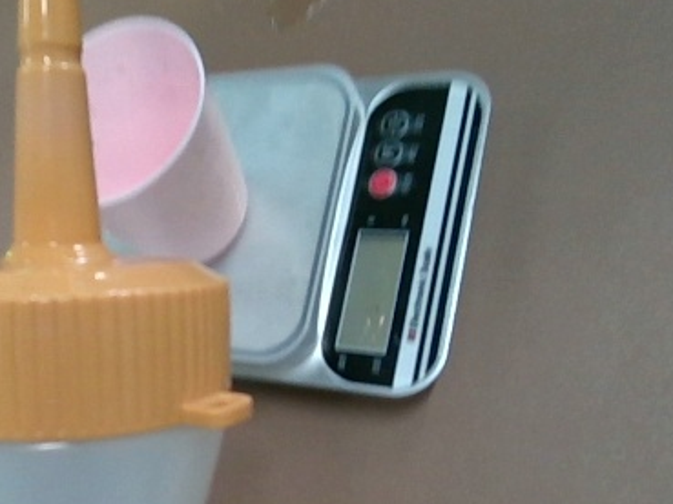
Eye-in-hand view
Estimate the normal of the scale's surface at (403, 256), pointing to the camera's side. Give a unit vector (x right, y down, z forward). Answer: x=-0.16, y=-0.41, z=-0.90
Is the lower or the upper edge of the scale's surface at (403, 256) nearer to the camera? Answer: lower
